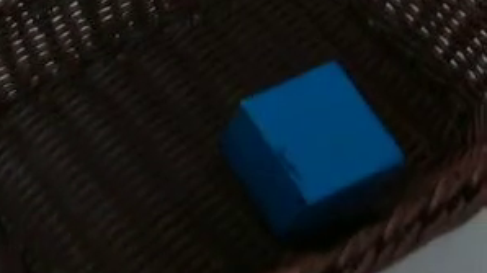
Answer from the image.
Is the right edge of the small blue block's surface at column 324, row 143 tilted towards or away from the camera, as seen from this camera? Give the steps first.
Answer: Normal (right, down, forward): [0.21, -0.41, -0.89]
Result: away
